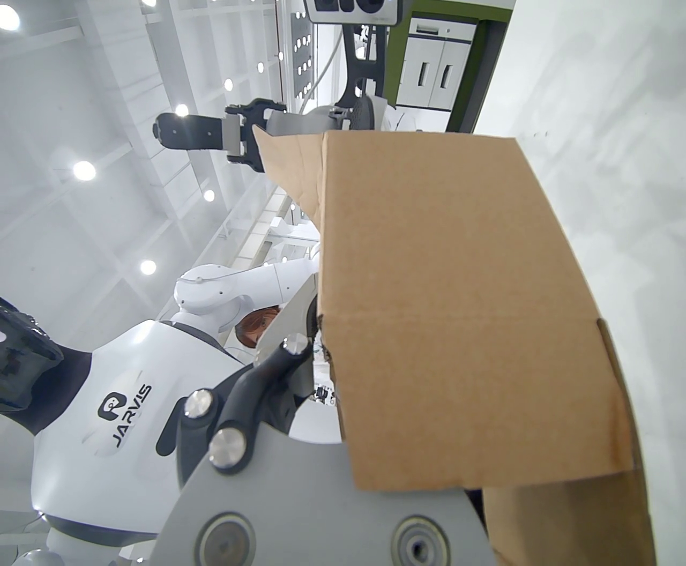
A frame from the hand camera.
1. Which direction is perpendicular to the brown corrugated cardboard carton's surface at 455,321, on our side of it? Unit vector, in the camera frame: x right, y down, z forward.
x=0.06, y=-0.43, z=-0.90
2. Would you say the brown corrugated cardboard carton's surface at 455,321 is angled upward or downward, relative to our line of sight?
Upward
